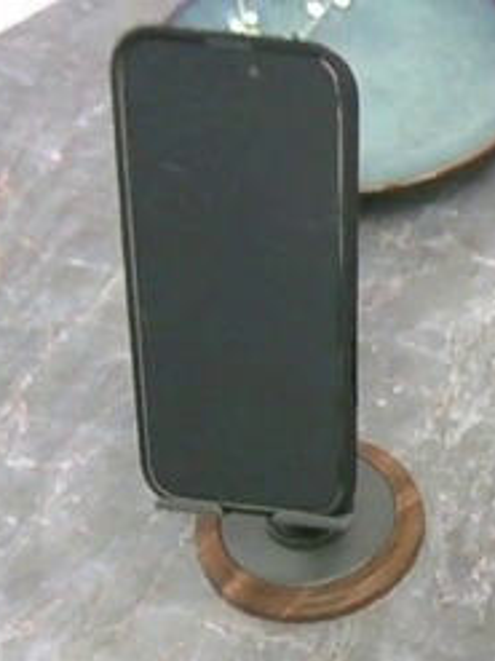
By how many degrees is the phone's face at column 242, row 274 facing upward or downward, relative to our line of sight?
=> Downward by 4 deg.
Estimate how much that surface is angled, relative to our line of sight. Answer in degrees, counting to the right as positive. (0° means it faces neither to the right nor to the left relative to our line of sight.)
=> -21
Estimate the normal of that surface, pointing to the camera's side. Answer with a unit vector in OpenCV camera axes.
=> [-0.35, 0.11, -0.93]
